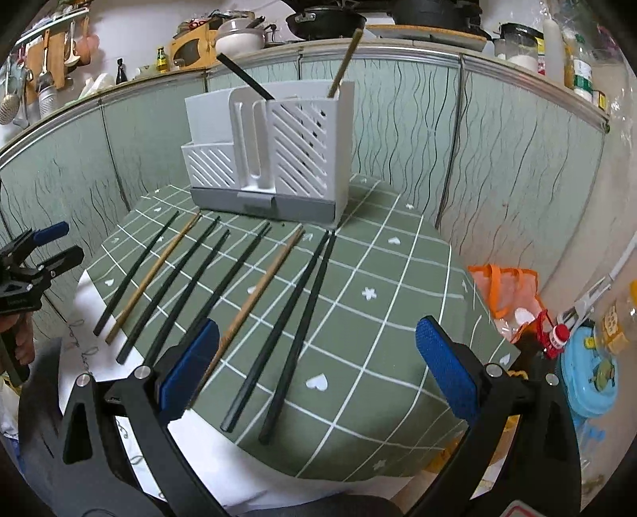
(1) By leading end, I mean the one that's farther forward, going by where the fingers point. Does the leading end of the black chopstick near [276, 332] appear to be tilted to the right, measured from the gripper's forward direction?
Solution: Yes.
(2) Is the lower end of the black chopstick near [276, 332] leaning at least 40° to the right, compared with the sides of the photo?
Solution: No.
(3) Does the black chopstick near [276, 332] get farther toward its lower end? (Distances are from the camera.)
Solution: No.
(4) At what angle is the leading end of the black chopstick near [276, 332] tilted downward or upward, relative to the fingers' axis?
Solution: 26° up.
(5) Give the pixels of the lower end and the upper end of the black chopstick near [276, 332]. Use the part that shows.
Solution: [224, 431] and [328, 231]
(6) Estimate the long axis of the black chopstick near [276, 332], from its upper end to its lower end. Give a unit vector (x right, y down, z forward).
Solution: (-0.32, 0.63, -0.71)
